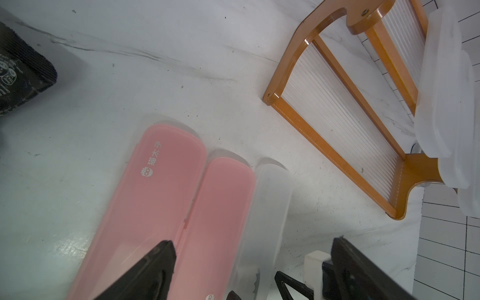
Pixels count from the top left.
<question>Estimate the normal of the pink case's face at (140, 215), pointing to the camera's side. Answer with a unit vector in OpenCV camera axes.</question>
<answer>(0.45, -0.07, -0.89)</answer>
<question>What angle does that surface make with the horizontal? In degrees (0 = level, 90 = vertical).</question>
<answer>1 deg</answer>
